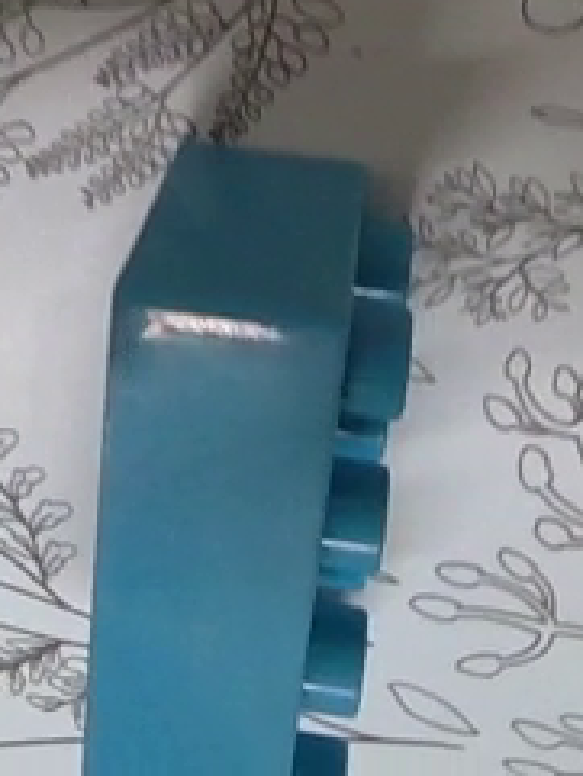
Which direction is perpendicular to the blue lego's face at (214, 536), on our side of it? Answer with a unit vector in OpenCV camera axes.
x=-0.07, y=0.55, z=-0.83
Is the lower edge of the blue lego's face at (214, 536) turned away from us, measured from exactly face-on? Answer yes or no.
Yes.
